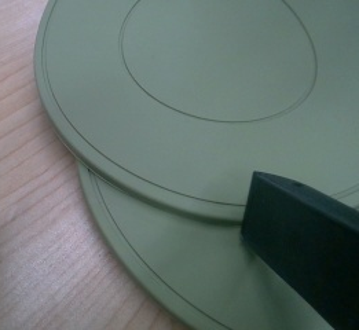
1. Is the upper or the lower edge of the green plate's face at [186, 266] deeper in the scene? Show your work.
Normal (right, down, forward): [0.33, -0.50, -0.80]
Result: The upper edge
